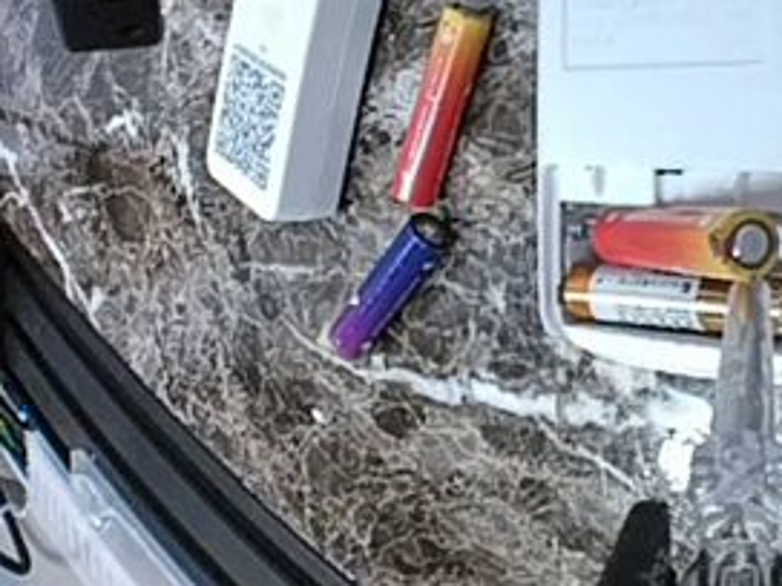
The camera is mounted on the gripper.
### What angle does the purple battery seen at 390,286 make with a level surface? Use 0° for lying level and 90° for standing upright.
2°.

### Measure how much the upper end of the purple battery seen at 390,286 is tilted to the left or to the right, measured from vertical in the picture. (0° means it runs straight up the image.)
37° right.

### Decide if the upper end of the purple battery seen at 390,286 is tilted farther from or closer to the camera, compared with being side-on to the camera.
Closer.

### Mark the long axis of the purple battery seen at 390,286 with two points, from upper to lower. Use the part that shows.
442,219 and 339,354

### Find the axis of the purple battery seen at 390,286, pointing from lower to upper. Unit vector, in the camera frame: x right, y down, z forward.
x=0.47, y=-0.61, z=-0.64

